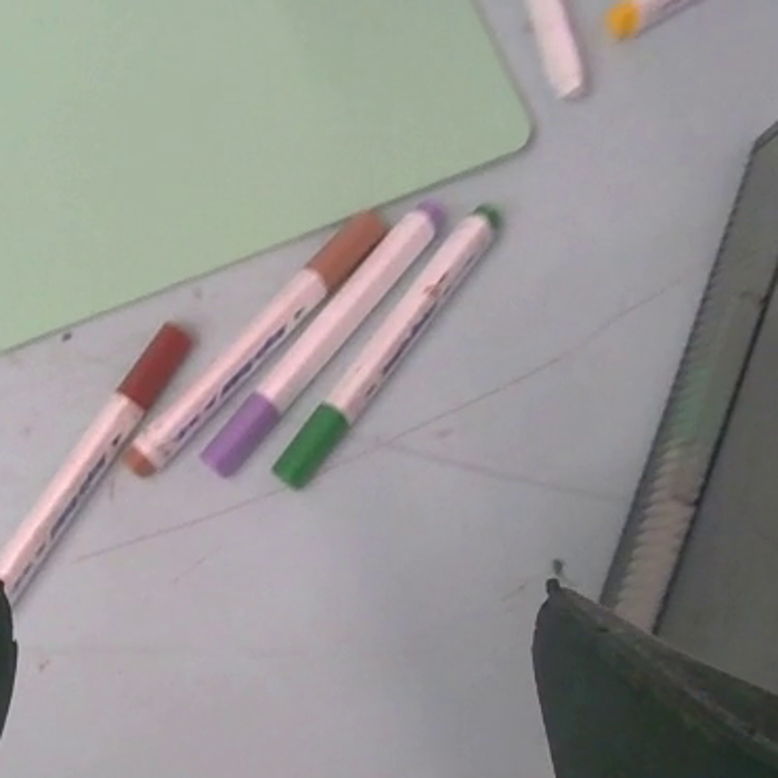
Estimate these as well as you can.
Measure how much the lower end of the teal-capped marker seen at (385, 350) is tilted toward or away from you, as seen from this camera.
17 degrees toward

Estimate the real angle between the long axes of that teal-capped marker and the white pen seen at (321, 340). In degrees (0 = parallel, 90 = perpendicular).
3 degrees

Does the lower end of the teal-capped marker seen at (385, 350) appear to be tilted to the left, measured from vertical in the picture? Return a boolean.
true

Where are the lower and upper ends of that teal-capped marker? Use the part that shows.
(283, 482) and (495, 209)

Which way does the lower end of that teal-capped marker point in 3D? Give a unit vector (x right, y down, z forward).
[-0.59, 0.77, -0.26]

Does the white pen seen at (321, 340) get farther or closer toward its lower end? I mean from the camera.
closer

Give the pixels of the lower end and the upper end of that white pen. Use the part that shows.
(211, 469) and (437, 204)

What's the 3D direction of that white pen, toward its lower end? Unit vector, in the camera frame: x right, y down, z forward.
[-0.61, 0.74, -0.29]

